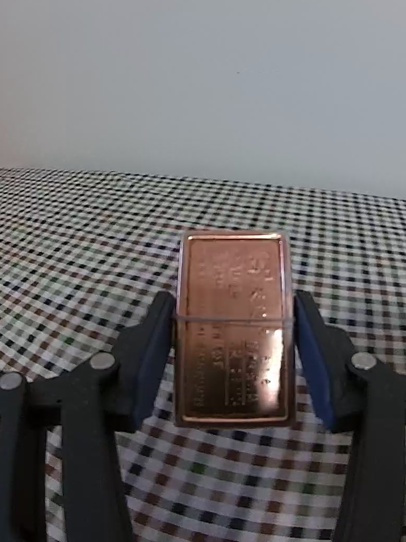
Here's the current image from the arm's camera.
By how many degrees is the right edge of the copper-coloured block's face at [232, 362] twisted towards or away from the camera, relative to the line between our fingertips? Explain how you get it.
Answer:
Normal (right, down, forward): (-0.13, -0.27, -0.95)
Line between the fingertips: (1.00, 0.01, -0.08)
Result: Towards by 3 degrees.
